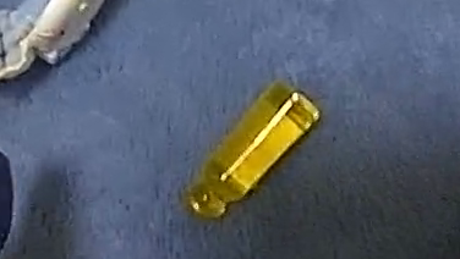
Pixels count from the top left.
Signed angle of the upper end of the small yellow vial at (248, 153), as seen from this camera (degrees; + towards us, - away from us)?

1

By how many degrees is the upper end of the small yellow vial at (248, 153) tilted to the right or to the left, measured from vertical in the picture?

Right by 40 deg.

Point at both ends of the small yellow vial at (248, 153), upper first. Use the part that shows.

(300, 89) and (194, 216)

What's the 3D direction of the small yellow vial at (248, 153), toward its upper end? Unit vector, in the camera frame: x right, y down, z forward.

x=0.64, y=-0.77, z=0.00

